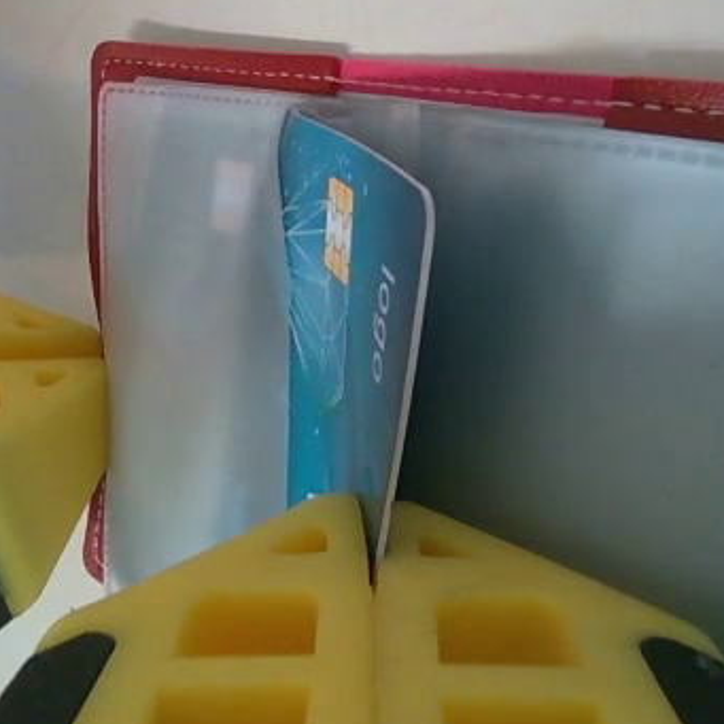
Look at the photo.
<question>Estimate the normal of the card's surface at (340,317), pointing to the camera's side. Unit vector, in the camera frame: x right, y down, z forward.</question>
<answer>(-0.91, 0.08, -0.40)</answer>
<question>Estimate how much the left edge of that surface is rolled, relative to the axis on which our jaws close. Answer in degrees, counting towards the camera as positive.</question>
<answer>-65</answer>
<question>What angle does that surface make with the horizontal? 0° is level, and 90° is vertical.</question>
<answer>20°</answer>
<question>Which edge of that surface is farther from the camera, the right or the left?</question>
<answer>Left</answer>
